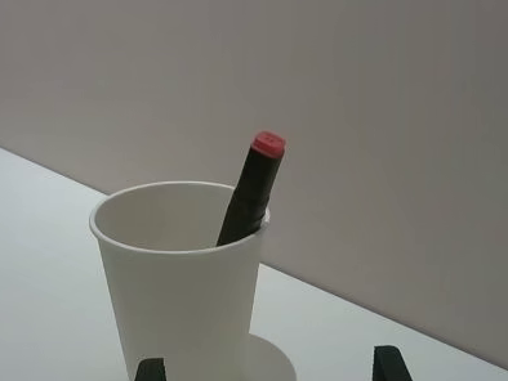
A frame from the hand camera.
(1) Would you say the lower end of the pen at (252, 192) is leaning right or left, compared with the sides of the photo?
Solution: left
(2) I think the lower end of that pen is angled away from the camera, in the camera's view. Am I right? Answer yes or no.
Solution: yes
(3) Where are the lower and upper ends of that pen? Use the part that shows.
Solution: (228, 249) and (275, 134)
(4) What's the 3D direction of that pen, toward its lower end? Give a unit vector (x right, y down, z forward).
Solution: x=-0.34, y=0.83, z=0.45
